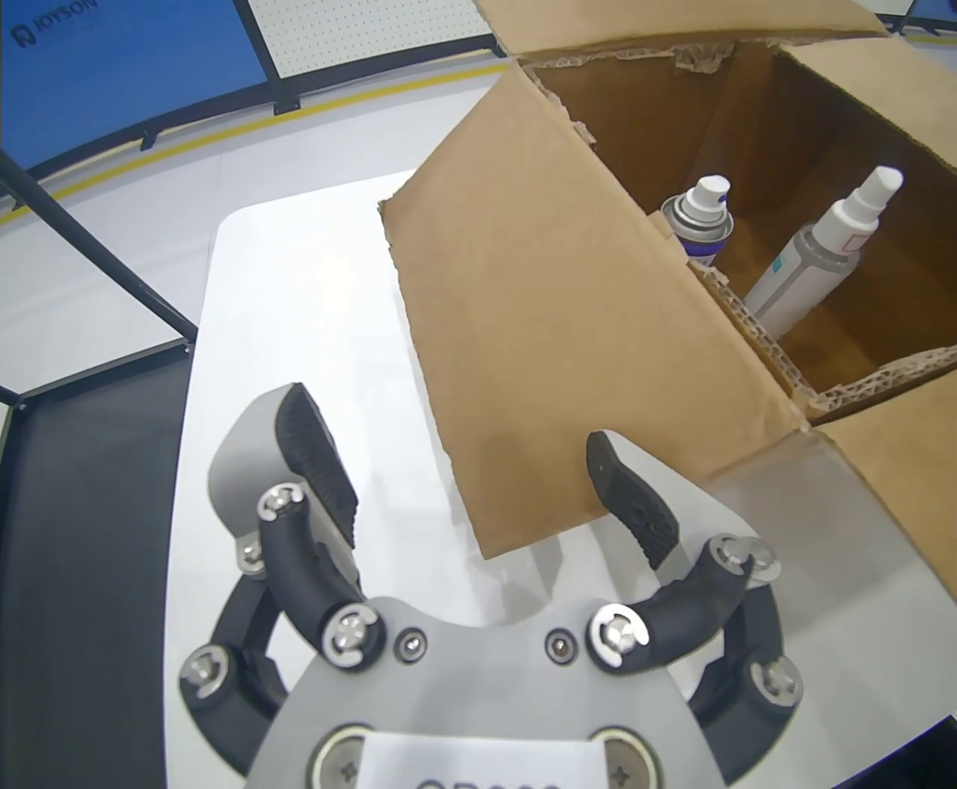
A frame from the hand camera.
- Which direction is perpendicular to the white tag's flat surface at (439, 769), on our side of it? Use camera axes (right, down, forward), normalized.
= x=-0.01, y=-0.77, z=-0.63
